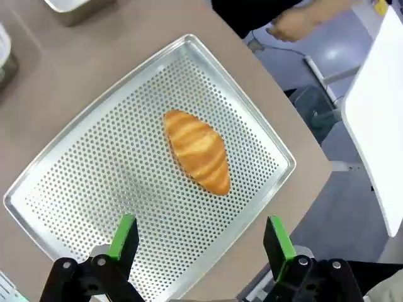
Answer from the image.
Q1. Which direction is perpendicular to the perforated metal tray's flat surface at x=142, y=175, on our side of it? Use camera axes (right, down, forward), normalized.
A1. [0.32, -0.07, -0.94]

